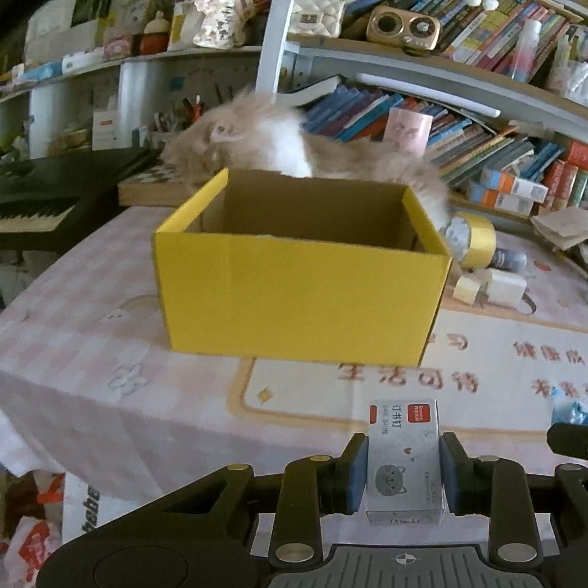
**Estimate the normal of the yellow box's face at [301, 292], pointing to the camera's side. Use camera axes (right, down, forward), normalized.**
[-0.08, 0.54, -0.84]

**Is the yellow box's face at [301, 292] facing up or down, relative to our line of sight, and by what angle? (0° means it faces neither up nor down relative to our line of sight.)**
Down by 32 degrees.

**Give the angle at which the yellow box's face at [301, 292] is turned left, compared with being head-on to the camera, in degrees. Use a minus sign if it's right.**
5

